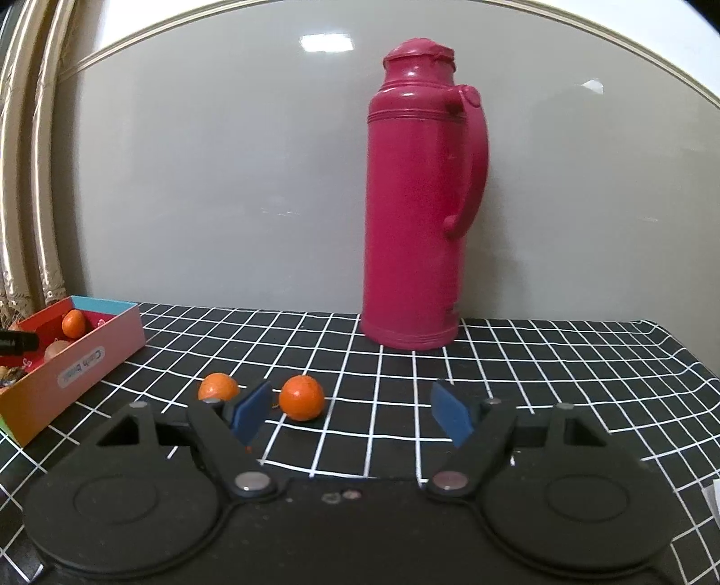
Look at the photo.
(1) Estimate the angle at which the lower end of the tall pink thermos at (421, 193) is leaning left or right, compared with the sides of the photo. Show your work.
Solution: Ends: lower (404, 350); upper (428, 38)
Result: left by 4 degrees
